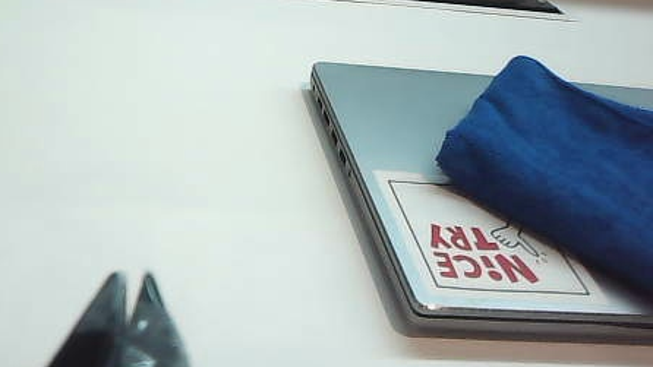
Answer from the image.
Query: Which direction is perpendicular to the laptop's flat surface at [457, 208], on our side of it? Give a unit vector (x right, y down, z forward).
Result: x=0.22, y=-0.77, z=-0.59
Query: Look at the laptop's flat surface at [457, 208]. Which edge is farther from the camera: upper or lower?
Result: The upper edge
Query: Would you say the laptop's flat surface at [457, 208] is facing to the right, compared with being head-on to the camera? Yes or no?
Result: Yes
